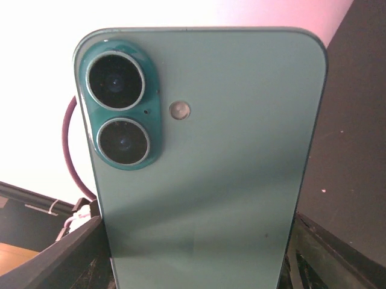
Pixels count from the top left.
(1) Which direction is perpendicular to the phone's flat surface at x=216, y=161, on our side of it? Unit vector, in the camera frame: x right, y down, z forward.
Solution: x=0.01, y=0.38, z=-0.92
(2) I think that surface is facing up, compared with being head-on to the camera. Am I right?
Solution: No.
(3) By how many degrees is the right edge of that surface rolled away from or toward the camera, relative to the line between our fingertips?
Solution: 1 degree away.
